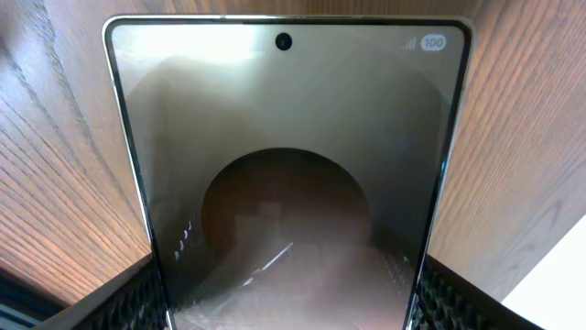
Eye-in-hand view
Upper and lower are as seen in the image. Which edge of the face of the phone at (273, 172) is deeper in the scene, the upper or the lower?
Lower.

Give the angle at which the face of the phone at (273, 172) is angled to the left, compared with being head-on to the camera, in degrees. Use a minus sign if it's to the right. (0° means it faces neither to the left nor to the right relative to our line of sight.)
4

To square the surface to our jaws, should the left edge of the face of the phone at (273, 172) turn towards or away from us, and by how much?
0°.

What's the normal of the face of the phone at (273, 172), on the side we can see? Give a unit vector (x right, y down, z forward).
x=-0.01, y=0.38, z=-0.93

